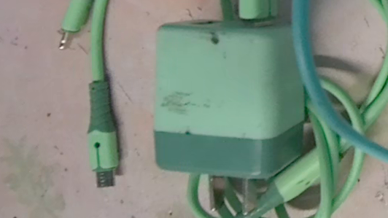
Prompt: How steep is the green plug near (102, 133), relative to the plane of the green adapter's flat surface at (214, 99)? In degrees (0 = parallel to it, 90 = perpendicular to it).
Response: 3°.

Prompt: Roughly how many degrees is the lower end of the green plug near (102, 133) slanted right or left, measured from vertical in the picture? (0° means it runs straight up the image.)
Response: 4° right.

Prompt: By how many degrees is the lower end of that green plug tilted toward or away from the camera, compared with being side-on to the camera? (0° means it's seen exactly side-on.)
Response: 6° away from the camera.

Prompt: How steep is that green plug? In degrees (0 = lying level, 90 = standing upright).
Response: 4°.

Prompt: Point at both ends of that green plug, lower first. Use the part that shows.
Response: (106, 187) and (98, 80)

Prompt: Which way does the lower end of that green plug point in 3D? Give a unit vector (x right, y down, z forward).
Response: (0.11, 0.99, 0.09)

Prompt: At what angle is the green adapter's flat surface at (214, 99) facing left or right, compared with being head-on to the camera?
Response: 34° left.

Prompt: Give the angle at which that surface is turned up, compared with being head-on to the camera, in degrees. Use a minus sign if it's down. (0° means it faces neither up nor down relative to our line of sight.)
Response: -12

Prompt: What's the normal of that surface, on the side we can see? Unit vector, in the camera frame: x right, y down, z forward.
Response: (-0.57, 0.19, -0.80)

